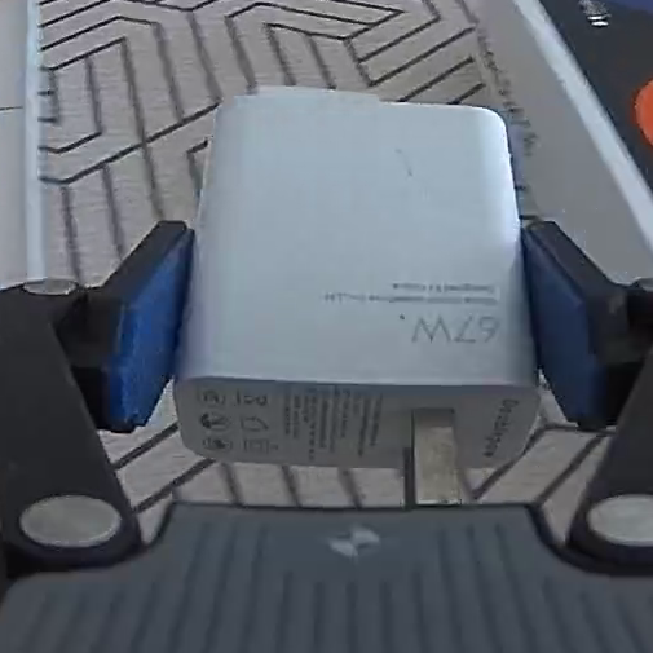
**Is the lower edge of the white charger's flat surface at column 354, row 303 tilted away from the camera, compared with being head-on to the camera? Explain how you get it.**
Normal (right, down, forward): x=-0.01, y=-0.59, z=-0.81
Result: no

